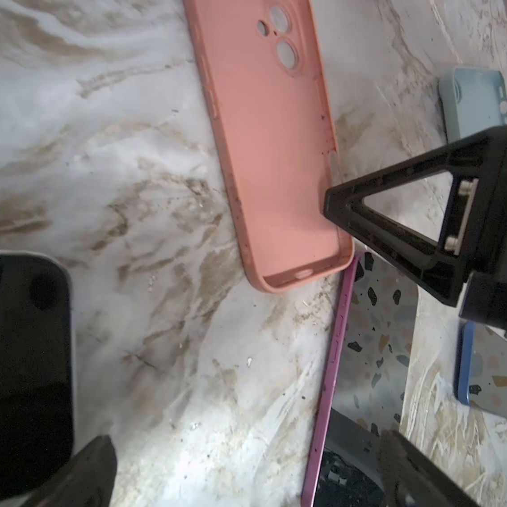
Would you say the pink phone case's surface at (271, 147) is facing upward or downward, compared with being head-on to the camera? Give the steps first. Normal (right, down, forward): x=0.55, y=-0.11, z=-0.83
Result: Up
